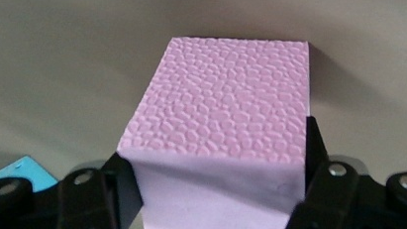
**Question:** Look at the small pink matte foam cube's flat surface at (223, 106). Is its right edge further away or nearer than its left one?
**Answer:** nearer

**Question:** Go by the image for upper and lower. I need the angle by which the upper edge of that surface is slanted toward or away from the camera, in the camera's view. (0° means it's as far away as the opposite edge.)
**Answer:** away from the camera by 45 degrees

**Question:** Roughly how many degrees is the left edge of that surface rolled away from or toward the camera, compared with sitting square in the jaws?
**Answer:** away from the camera by 3 degrees

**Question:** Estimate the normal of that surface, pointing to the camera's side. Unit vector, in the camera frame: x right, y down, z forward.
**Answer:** (-0.14, -0.69, -0.71)

